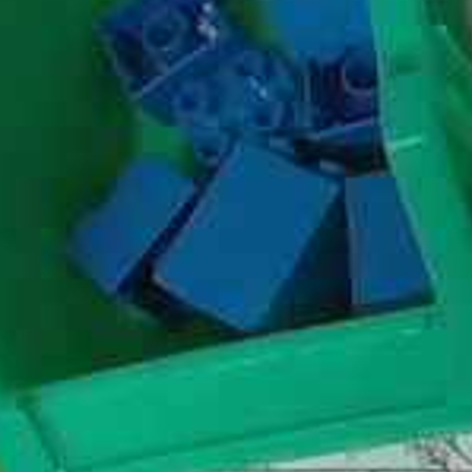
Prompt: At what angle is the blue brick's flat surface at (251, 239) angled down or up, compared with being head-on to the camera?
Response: up by 23°

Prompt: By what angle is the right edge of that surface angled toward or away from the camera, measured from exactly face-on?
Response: toward the camera by 29°

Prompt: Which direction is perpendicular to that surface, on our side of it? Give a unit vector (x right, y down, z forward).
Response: x=-0.46, y=-0.36, z=-0.82

